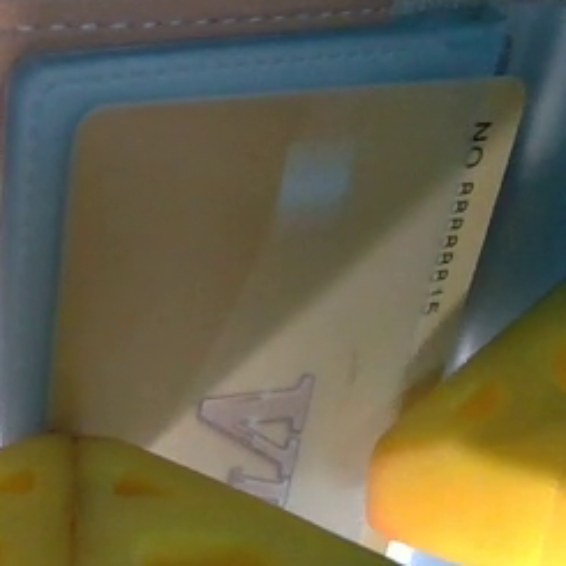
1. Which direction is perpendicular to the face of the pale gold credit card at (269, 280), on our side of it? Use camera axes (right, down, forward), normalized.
[0.56, 0.48, -0.68]
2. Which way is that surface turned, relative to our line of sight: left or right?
Right.
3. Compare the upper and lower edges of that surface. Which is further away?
Lower.
